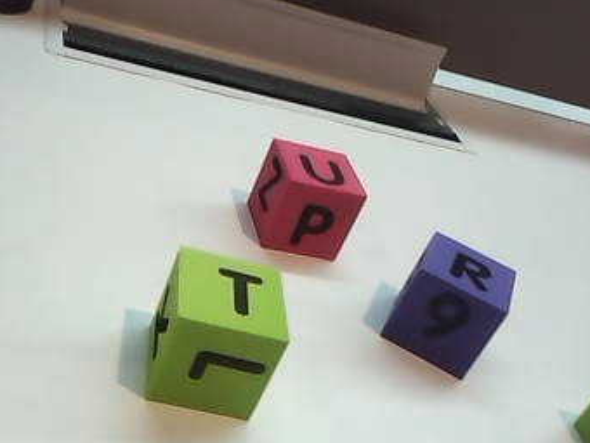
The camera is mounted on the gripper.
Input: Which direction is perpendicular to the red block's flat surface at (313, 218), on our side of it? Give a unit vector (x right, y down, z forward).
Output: [0.21, 0.56, -0.80]
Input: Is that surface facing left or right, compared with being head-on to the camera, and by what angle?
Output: 16° right
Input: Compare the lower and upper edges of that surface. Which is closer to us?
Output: Upper
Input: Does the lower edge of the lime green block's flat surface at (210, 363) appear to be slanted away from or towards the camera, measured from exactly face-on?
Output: Away
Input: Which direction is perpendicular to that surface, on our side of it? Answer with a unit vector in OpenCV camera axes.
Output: [0.11, 0.55, -0.83]
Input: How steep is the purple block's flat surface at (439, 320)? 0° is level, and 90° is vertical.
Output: 89°
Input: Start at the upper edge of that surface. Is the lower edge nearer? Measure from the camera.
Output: No
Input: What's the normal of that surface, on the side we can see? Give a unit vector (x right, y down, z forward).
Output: [-0.31, 0.37, -0.88]
